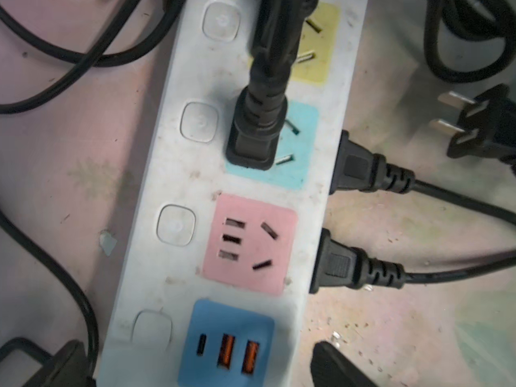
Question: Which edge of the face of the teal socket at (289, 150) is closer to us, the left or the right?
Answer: Left

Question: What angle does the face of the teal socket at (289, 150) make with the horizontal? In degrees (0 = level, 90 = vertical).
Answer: 1°

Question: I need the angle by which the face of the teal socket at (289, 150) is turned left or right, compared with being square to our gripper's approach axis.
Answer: Left by 1°

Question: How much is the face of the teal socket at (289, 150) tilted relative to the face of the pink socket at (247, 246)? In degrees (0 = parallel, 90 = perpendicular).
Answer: 0°

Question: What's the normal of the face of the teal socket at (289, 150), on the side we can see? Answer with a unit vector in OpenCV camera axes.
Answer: [0.19, -0.04, -0.98]

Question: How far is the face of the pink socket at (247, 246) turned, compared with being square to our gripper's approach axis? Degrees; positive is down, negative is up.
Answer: -30

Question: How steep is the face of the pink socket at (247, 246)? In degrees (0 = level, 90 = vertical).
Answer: 1°

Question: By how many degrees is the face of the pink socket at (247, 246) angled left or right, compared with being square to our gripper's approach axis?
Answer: Left by 1°

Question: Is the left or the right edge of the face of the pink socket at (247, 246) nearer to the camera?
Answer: Left

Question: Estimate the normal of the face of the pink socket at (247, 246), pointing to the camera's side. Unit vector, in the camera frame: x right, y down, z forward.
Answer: [0.19, -0.04, -0.98]

